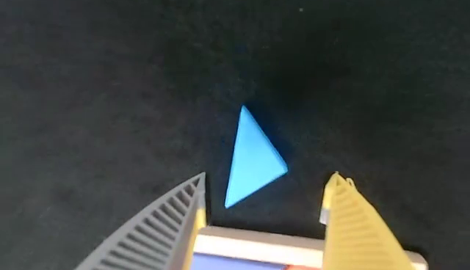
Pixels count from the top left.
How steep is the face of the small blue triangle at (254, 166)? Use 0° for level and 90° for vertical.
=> 2 degrees
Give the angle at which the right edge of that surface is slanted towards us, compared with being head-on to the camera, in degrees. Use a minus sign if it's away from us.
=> 2
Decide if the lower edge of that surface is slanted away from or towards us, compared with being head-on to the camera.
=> away
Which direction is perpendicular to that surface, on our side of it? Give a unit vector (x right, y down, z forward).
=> x=-0.08, y=0.34, z=-0.94
